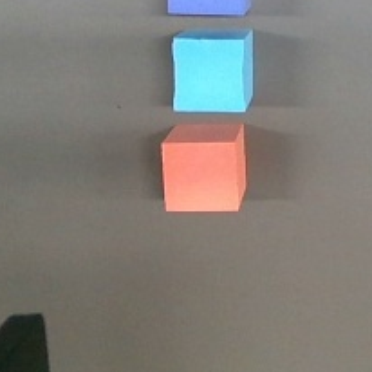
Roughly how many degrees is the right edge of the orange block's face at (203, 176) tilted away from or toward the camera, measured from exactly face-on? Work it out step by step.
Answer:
Normal (right, down, forward): x=-0.18, y=0.35, z=-0.92
Result: toward the camera by 10 degrees
